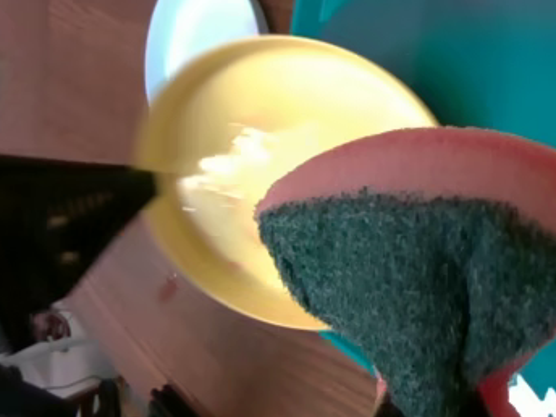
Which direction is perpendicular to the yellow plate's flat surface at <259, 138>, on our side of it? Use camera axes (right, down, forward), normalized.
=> (-0.41, 0.38, -0.83)
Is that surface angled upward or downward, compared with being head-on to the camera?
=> Downward
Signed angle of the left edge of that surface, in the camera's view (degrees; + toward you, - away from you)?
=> -27
